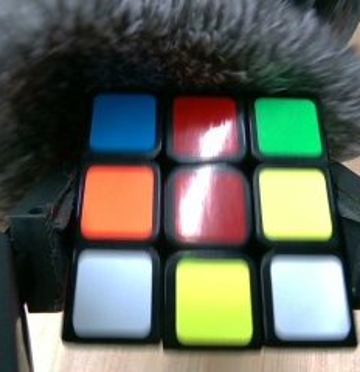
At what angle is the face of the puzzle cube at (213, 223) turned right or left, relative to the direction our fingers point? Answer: 1° left.
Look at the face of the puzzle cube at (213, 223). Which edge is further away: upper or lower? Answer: Upper.
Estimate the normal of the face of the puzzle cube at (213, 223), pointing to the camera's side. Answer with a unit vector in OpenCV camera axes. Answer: [0.01, -0.37, -0.93]
